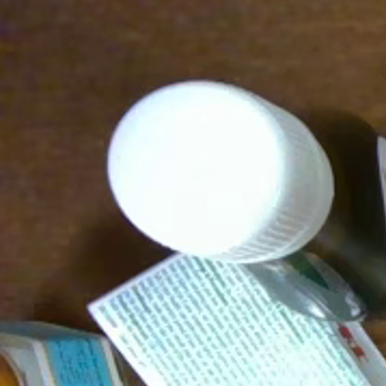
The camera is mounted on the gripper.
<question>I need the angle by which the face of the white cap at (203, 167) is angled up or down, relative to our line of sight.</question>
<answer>Up by 6 degrees.</answer>
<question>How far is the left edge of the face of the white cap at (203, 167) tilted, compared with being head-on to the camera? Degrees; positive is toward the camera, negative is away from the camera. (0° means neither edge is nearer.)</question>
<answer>-23</answer>
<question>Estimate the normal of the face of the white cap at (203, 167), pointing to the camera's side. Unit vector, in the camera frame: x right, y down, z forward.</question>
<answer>[-0.40, -0.07, -0.91]</answer>
